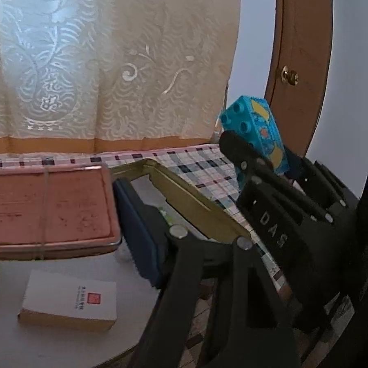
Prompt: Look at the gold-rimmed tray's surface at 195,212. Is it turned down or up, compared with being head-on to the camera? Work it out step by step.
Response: Normal (right, down, forward): x=-0.60, y=0.31, z=-0.74
Result: down

